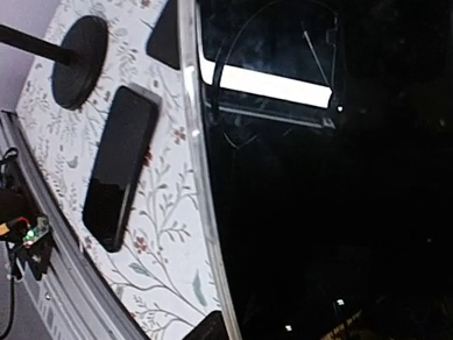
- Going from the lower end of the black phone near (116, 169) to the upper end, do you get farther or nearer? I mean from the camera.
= Nearer
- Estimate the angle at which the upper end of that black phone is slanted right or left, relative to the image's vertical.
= 14 degrees right
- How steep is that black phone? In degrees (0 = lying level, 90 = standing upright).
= 0 degrees
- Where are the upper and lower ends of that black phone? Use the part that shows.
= (139, 91) and (100, 249)
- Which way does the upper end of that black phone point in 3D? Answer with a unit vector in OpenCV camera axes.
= (0.29, -0.95, -0.13)
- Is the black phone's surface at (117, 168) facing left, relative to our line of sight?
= Yep
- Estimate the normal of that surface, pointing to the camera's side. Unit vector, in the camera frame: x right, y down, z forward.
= (-0.63, -0.09, -0.77)
